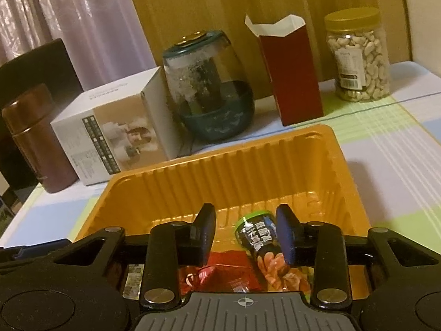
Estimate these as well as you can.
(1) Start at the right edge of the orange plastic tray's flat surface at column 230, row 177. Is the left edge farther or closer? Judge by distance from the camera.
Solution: farther
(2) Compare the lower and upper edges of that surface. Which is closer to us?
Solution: the upper edge
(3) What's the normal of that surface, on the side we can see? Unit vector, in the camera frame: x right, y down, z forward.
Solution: x=-0.20, y=0.37, z=-0.91
